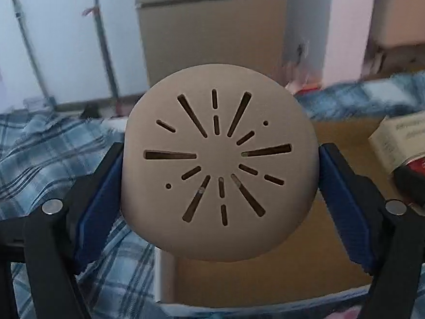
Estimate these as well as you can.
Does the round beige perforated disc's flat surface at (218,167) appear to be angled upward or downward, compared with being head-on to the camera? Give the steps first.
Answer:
Normal (right, down, forward): x=0.02, y=-0.22, z=-0.97
Result: up
